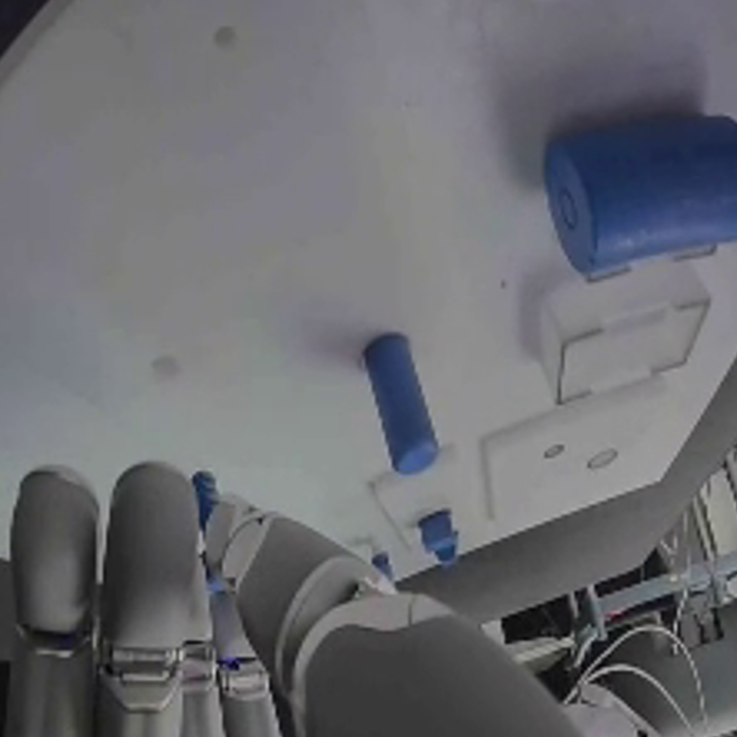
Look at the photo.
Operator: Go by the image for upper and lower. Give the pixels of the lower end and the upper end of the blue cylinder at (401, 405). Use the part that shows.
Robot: (419, 473) and (381, 336)
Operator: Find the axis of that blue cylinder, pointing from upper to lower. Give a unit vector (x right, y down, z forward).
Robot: [0.25, 0.75, -0.61]
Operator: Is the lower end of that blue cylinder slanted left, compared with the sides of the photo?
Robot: no
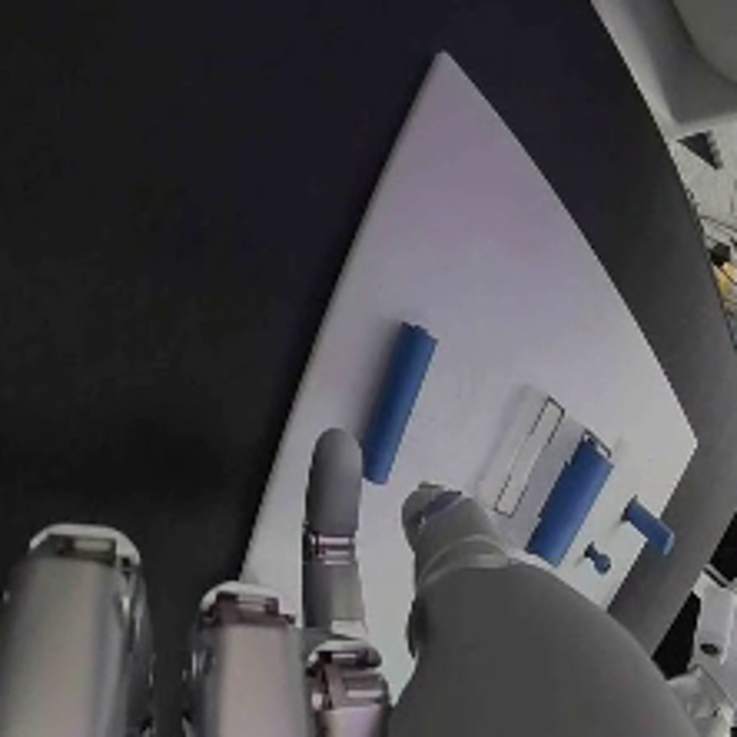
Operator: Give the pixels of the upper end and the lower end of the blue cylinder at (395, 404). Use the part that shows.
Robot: (420, 328) and (370, 479)
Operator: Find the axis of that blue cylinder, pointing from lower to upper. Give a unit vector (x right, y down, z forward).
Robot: [0.36, -0.92, -0.12]
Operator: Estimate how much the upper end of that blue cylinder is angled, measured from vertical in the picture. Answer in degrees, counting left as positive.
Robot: -18
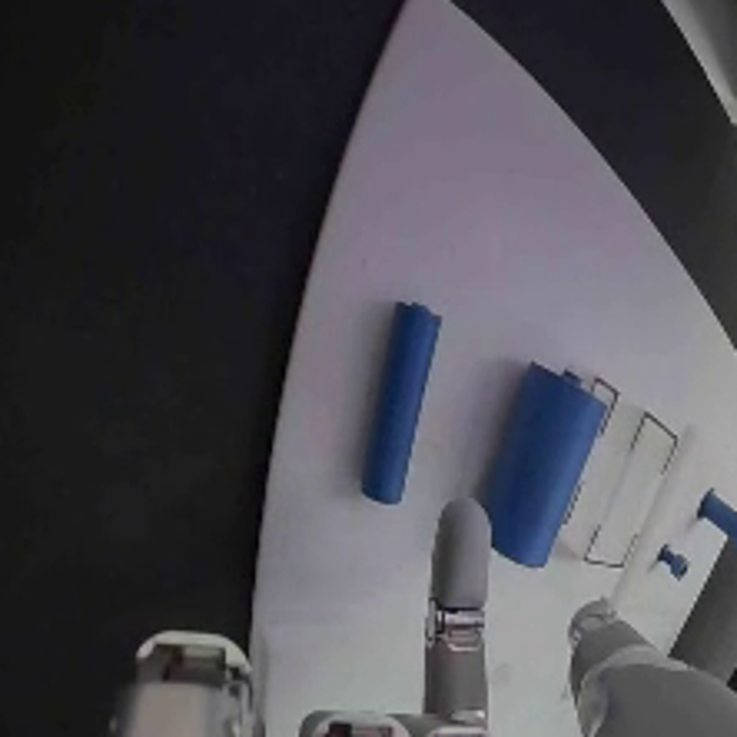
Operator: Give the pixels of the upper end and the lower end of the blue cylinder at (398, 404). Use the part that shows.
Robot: (419, 305) and (380, 502)
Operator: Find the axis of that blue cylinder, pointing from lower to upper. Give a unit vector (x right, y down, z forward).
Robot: [0.21, -0.97, -0.13]
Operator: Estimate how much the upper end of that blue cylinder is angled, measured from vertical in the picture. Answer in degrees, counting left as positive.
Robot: -11
